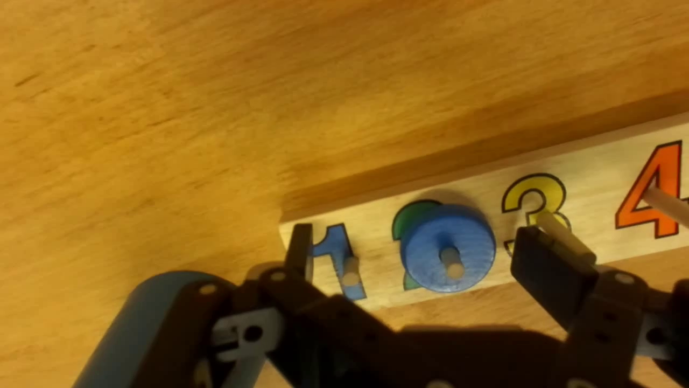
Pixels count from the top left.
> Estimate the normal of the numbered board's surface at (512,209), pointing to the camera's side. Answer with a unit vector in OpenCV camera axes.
(-0.03, 0.42, -0.91)
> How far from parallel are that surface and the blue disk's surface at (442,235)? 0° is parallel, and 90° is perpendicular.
3 degrees
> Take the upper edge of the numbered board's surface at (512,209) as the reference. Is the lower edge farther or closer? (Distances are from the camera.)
farther
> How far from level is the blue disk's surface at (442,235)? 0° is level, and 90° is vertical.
1 degree
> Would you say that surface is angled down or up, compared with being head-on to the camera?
down
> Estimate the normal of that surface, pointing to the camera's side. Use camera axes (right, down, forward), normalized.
(-0.02, 0.37, -0.93)
